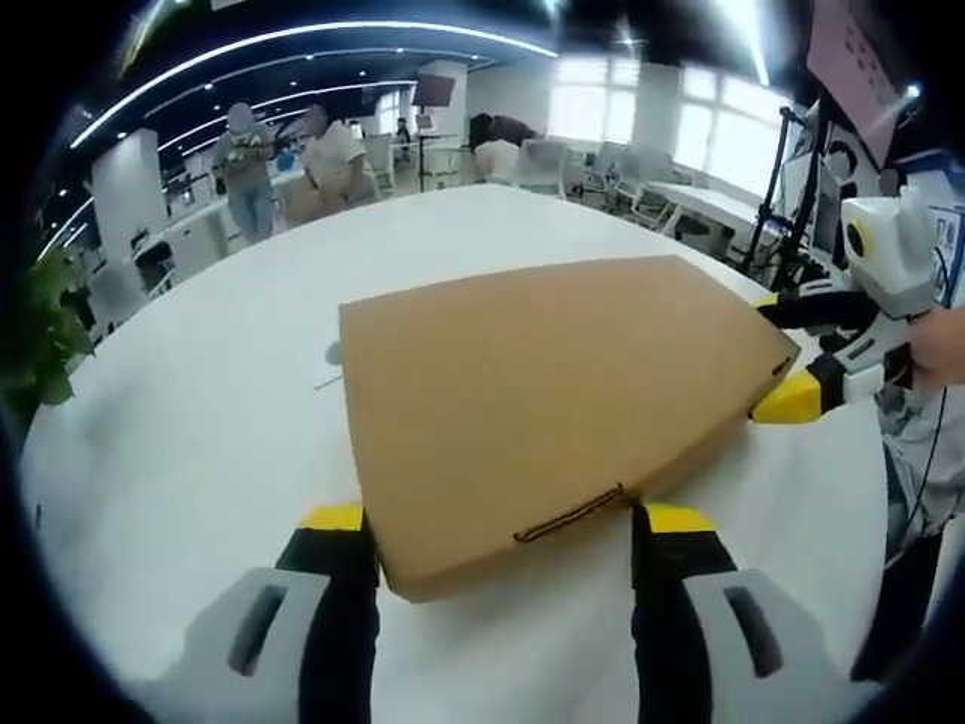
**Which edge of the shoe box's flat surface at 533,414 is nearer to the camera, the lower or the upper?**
lower

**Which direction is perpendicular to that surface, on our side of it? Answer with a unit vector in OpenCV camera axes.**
[0.00, -0.72, -0.70]

